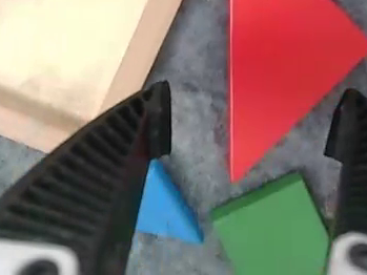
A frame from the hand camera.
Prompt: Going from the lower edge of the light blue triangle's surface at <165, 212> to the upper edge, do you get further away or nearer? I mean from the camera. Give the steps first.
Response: Normal (right, down, forward): x=-0.03, y=0.39, z=-0.92
Result: Nearer

